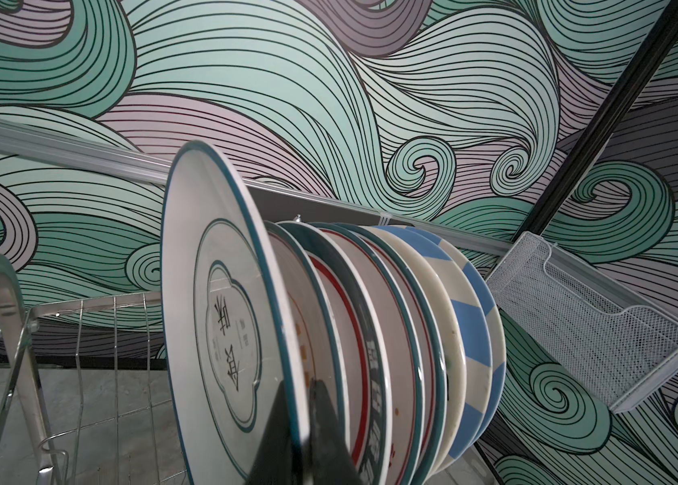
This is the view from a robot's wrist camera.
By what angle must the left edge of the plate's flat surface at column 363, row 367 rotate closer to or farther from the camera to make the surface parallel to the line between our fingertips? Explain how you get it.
Normal (right, down, forward): x=-0.69, y=-0.12, z=-0.72
Line between the fingertips: x=0.99, y=0.00, z=0.15
Result: Turn it closer to the camera by 52°.

